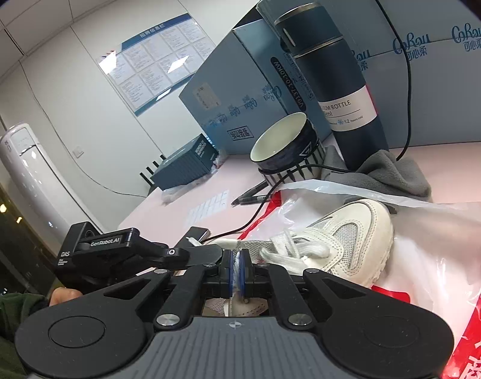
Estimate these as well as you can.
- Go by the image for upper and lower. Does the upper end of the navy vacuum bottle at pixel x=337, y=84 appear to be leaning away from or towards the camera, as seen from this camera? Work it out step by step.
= Ends: upper x=293, y=8; lower x=368, y=166
Axis, lower to upper (right, down, forward): [-0.52, -0.76, -0.39]
Result: Towards.
